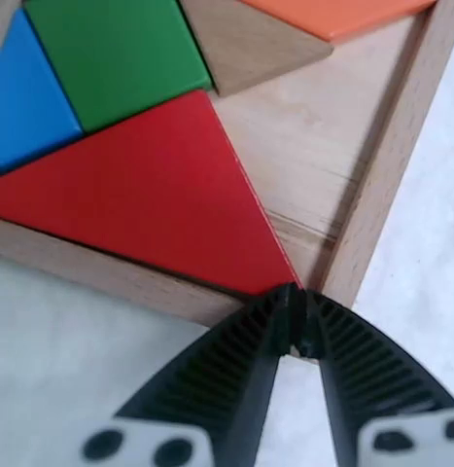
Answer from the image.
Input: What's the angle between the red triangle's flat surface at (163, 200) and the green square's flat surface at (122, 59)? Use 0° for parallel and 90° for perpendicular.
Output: 2°
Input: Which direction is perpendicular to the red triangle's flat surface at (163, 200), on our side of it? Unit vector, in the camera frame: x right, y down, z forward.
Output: [-0.06, 0.02, -1.00]
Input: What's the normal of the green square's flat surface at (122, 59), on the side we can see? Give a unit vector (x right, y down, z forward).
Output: [-0.05, 0.05, -1.00]
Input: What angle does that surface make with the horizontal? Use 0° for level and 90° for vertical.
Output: 3°
